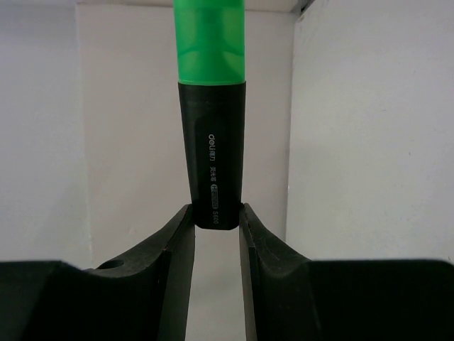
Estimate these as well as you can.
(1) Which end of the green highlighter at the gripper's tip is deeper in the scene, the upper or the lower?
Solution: Lower
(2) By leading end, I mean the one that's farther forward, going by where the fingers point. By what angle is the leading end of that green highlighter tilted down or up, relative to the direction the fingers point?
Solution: 68 degrees up
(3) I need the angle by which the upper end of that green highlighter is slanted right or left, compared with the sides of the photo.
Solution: 1 degree left
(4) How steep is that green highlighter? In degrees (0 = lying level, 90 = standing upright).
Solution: 3 degrees
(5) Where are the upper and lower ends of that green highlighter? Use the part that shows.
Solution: (x=210, y=0) and (x=214, y=229)
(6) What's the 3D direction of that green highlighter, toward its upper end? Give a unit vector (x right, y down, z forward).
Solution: x=0.01, y=-0.89, z=-0.46
